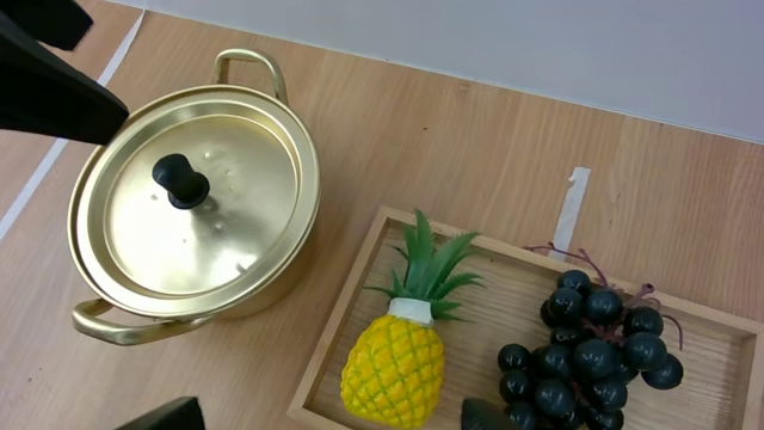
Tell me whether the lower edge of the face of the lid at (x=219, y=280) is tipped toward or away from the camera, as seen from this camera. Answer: toward
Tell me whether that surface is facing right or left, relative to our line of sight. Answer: left
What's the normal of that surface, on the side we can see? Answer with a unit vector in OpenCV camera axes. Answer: x=-0.14, y=-0.46, z=-0.88
